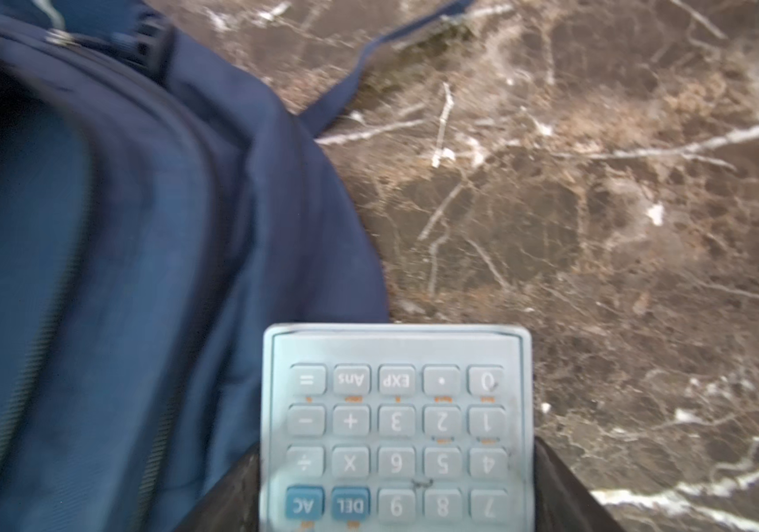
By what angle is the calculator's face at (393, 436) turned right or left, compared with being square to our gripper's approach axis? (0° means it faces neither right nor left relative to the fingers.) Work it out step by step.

Normal (right, down, forward): x=-0.04, y=-0.16, z=-0.99
Fingers: x=0.02, y=-0.45, z=0.89
Result: Left by 1°.

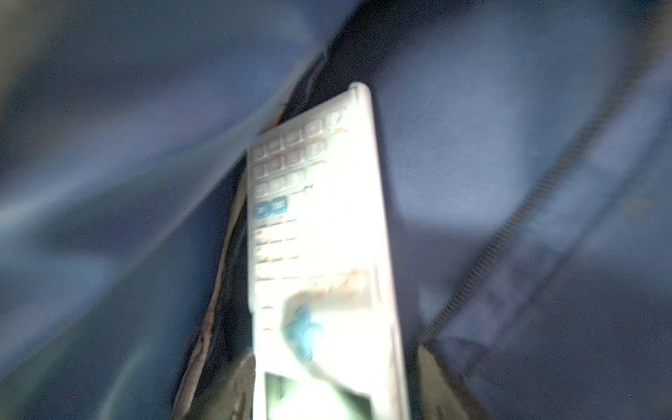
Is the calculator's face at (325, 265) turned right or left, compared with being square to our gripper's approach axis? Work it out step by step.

Normal (right, down, forward): x=-0.44, y=-0.10, z=-0.89
Fingers: x=-0.02, y=-0.45, z=0.89
Result: Left.

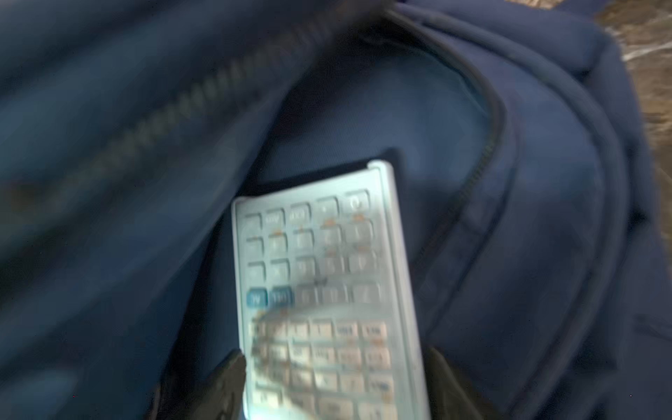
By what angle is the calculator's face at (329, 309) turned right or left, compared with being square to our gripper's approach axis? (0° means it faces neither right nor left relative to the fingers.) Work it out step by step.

Normal (right, down, forward): x=-0.32, y=-0.07, z=-0.95
Fingers: x=-0.02, y=-0.45, z=0.89
Result: Left by 23°.

